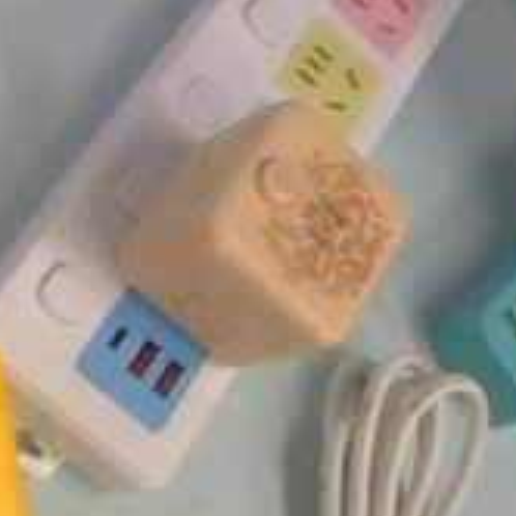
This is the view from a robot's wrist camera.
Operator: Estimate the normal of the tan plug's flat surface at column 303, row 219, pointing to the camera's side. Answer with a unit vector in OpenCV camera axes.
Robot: [0.51, -0.18, -0.84]
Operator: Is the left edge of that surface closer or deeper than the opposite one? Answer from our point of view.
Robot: Closer.
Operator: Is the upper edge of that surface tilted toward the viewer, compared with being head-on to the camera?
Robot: No.
